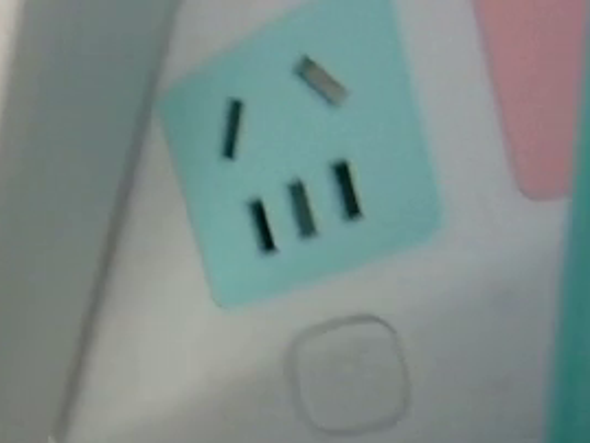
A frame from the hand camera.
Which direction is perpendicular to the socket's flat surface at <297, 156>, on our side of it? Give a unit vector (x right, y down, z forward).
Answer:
[-0.50, 0.07, -0.87]
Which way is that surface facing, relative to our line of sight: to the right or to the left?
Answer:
left
